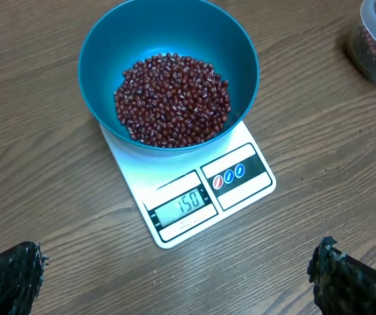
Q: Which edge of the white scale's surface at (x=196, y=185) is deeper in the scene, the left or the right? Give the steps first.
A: Normal (right, down, forward): [0.12, -0.20, -0.97]
Result: right
